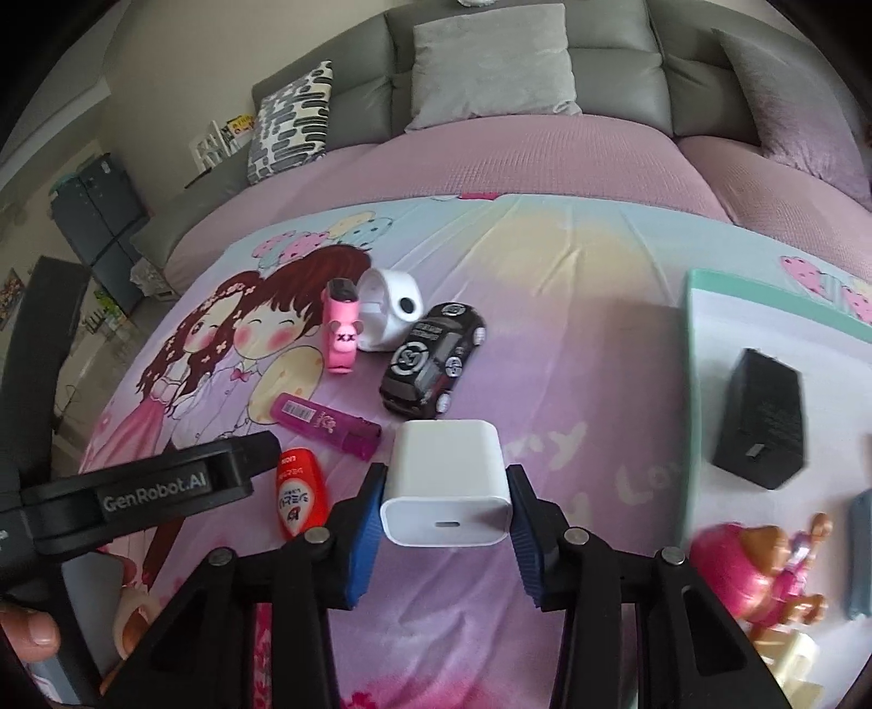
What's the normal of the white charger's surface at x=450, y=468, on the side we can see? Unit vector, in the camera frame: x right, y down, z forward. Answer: x=-0.03, y=-0.90, z=-0.44
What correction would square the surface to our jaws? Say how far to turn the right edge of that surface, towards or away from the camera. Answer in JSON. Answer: {"turn": "away", "degrees": 1}
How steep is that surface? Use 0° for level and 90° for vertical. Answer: 26 degrees.
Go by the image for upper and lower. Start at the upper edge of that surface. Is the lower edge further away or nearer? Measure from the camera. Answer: Nearer.
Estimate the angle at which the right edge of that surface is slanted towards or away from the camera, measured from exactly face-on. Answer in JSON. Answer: {"direction": "none", "degrees": 0}
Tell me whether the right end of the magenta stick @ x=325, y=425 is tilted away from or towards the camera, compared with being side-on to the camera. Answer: Towards.
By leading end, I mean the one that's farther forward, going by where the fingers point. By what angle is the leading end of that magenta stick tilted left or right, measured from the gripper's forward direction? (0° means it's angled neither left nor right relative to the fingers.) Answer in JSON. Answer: {"direction": "left", "degrees": 63}
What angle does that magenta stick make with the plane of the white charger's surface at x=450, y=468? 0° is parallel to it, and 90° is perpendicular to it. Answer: 1 degree.
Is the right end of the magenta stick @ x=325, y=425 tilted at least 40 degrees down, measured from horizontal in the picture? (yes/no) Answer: No.
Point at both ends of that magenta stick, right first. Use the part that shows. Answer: x=378, y=446 and x=272, y=403
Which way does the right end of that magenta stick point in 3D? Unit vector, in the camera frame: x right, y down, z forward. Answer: x=0.88, y=0.16, z=-0.44
